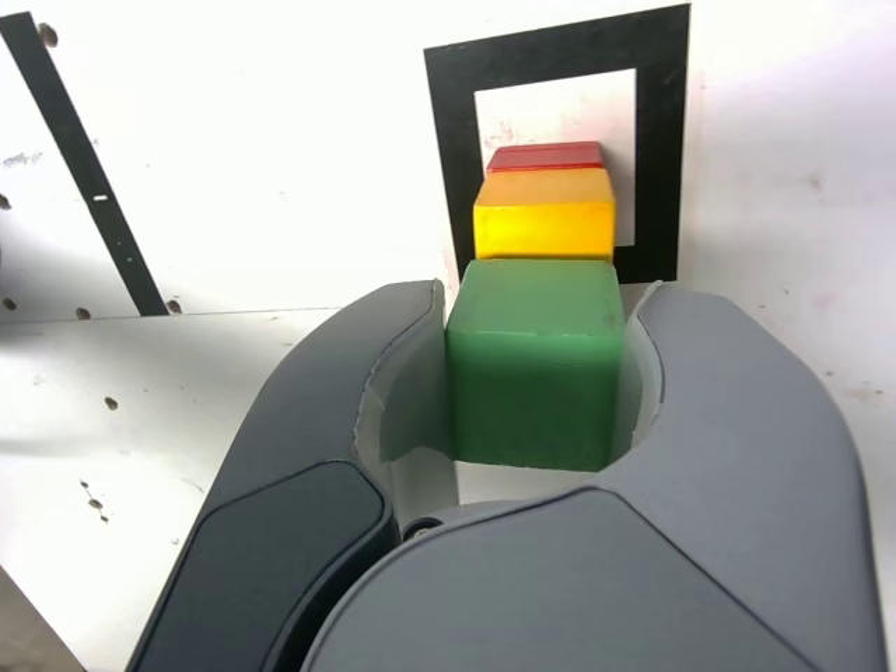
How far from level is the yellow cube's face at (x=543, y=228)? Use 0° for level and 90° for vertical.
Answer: 18 degrees
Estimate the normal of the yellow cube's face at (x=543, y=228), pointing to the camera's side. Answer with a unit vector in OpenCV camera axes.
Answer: (-0.21, 0.21, -0.96)
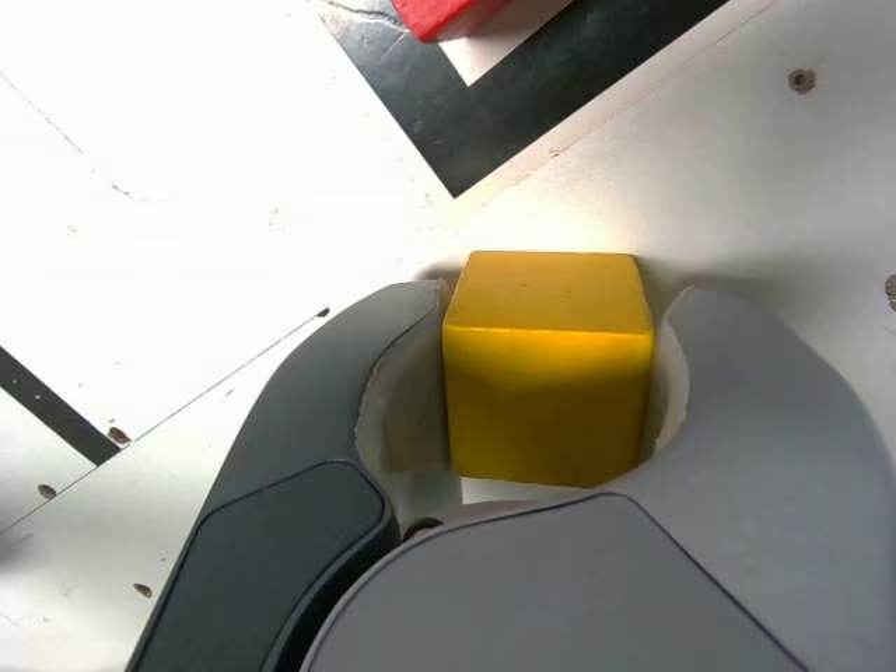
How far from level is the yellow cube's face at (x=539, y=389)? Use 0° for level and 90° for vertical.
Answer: 3 degrees
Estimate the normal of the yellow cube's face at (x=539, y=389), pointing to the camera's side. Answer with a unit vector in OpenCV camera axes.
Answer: (-0.20, 0.45, -0.87)
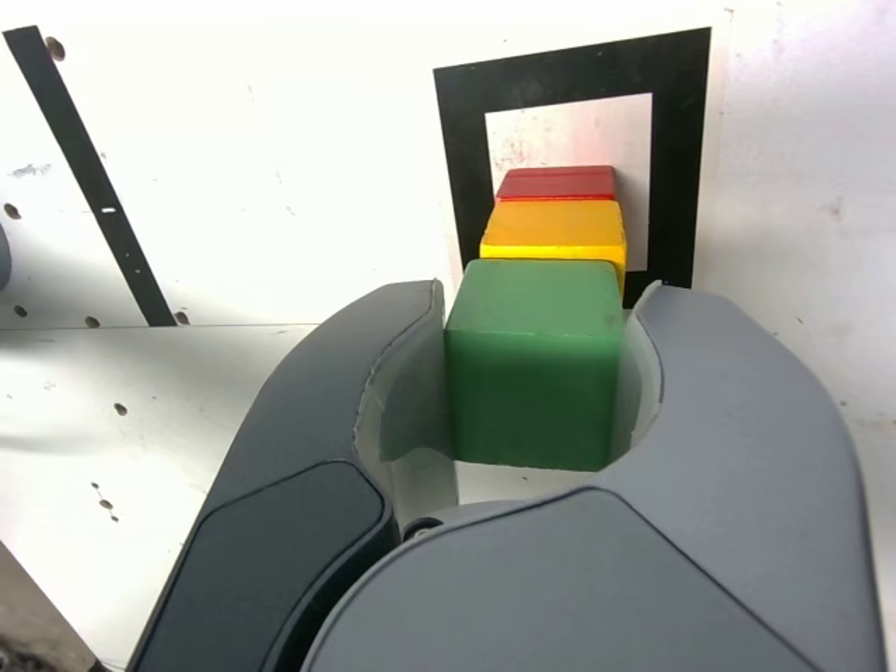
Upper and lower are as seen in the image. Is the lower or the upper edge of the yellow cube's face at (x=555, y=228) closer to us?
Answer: the lower edge
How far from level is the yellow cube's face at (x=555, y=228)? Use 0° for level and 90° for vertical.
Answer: 88 degrees
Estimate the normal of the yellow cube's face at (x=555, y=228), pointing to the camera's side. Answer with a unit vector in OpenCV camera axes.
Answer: (-0.10, -0.87, -0.49)
